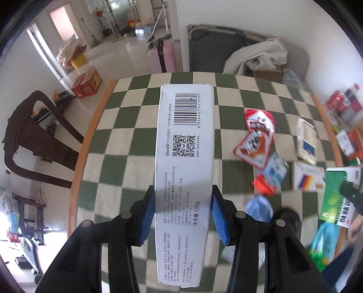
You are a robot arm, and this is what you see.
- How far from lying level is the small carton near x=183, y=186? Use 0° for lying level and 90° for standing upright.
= 18°.
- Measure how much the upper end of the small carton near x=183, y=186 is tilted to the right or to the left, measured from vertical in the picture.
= 2° right.
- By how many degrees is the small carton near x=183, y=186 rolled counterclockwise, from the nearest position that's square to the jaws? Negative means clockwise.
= -2
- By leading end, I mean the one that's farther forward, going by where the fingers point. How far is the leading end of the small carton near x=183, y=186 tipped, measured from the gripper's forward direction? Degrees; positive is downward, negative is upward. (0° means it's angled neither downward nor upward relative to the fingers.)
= -70
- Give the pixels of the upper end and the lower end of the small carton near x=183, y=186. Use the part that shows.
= x=186, y=83 and x=179, y=287
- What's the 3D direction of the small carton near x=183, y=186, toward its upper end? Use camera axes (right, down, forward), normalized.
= x=0.03, y=-0.99, z=0.12
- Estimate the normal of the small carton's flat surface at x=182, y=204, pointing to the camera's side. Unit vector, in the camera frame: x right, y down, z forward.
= x=-0.09, y=-0.14, z=-0.99
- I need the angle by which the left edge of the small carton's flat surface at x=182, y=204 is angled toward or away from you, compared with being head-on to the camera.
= 5° away.
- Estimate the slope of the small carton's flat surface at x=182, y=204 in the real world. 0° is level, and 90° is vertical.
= 17°.
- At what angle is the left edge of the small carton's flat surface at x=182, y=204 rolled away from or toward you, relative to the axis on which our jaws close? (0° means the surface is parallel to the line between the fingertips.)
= 5° away.
